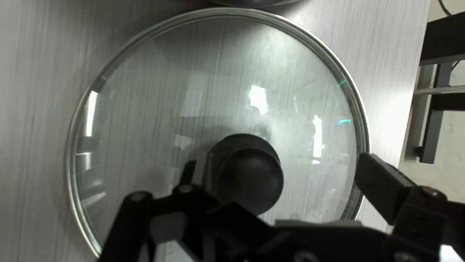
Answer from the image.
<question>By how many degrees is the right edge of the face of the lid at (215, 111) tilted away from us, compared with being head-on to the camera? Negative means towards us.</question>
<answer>7</answer>
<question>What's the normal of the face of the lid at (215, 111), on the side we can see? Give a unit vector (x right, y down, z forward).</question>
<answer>(0.18, 0.08, -0.98)</answer>
